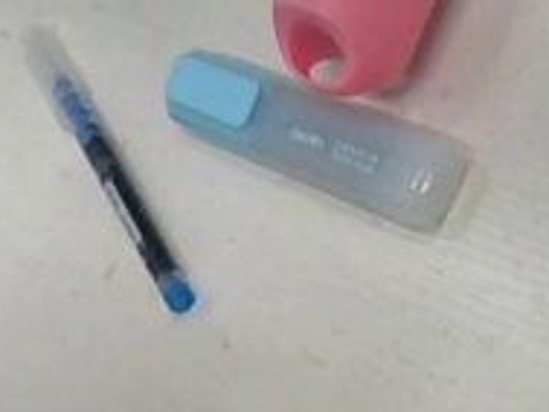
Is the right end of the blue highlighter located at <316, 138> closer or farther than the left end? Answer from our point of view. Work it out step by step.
Ends: right <457, 197>; left <169, 77>
Axis, left to right (right, down, forward): [0.72, 0.31, -0.63]
Result: closer

